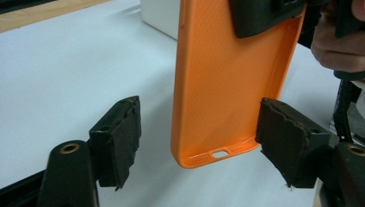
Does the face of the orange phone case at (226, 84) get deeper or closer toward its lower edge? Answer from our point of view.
deeper
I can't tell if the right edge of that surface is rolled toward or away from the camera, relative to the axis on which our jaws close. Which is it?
away
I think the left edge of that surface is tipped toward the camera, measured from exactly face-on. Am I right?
yep
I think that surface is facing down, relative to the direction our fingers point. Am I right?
yep
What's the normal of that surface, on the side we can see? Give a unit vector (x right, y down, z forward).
x=0.39, y=0.43, z=-0.81
